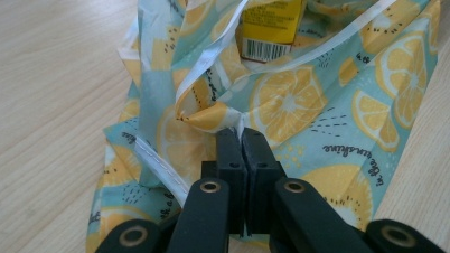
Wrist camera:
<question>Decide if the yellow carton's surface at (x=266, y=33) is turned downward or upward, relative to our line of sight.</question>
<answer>downward</answer>
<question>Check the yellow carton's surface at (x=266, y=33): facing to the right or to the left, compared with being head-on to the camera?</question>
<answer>to the left</answer>
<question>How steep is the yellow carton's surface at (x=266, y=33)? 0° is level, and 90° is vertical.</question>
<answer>89°</answer>
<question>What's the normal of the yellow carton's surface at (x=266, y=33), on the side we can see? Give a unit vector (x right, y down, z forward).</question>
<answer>x=-0.29, y=0.80, z=-0.53</answer>
